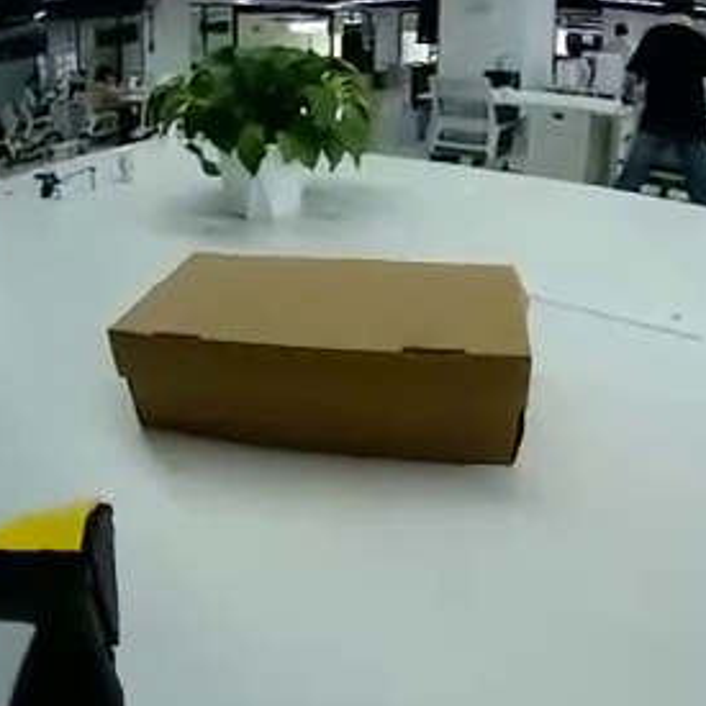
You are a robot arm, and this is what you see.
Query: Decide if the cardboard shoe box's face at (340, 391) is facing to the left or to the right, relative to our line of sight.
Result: Left.
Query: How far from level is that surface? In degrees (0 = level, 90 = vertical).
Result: 88 deg.
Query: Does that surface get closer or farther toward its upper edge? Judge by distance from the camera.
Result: Closer.
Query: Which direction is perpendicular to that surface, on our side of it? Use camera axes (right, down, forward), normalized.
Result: x=-0.19, y=0.54, z=-0.82
